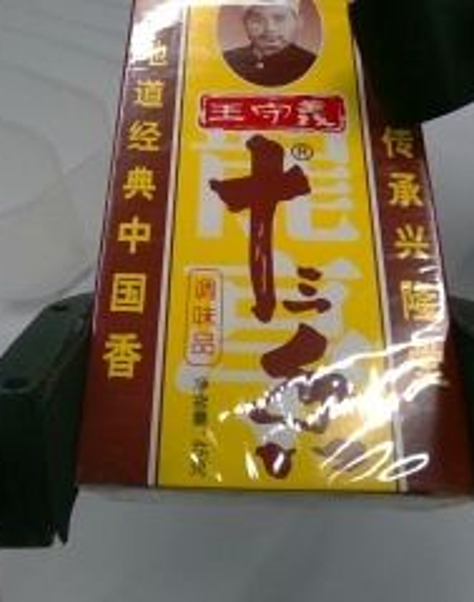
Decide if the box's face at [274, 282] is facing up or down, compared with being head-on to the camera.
up
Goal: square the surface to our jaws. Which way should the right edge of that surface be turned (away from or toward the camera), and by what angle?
turn it toward the camera by 1 deg
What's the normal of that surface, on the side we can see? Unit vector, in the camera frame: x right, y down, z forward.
(0.06, -0.37, -0.93)
